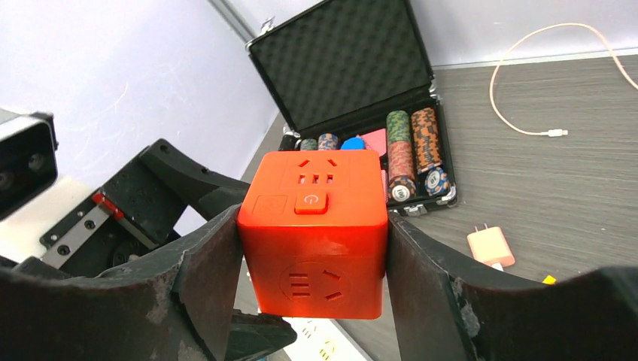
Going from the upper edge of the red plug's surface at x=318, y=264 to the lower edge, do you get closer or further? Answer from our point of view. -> Further.
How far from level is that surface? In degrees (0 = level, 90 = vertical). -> 67°.
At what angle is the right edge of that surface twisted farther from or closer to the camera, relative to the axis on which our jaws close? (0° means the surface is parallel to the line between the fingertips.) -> Closer to the camera by 4°.
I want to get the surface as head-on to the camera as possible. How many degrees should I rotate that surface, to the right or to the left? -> Turn it to the right by 7°.
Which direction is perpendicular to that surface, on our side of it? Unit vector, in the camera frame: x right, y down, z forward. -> x=-0.08, y=0.51, z=-0.86
